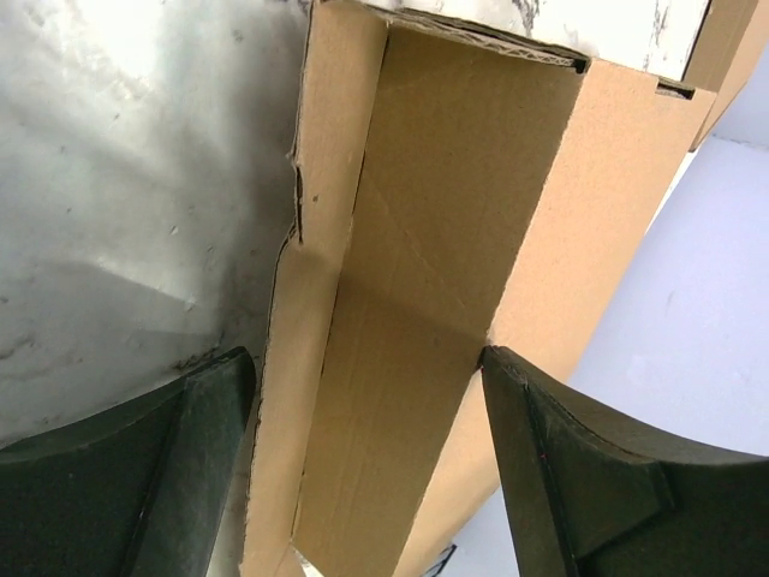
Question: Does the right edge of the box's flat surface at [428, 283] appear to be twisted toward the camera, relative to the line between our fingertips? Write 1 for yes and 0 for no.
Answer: 1

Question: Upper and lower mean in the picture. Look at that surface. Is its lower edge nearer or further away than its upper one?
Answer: further away

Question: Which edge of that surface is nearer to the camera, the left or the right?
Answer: right

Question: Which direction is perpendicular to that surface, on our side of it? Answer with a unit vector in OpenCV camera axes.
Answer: (-0.54, 0.30, -0.79)

